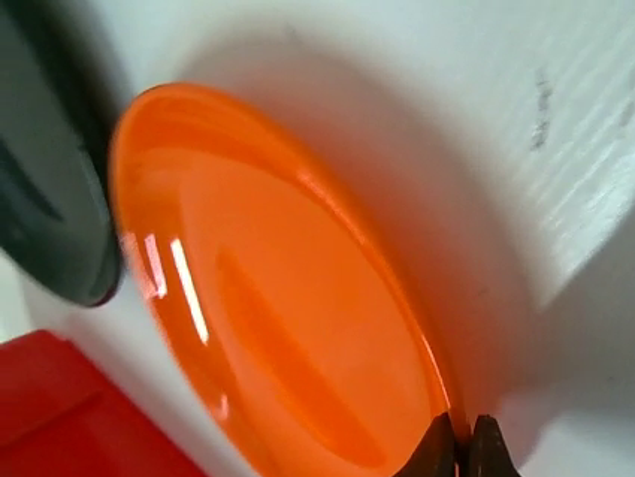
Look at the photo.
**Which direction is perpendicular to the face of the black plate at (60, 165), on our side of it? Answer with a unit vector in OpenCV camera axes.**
x=-0.73, y=0.38, z=-0.57

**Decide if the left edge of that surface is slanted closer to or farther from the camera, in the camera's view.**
farther from the camera

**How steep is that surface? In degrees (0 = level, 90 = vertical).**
2°

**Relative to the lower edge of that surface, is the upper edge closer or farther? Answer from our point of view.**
closer

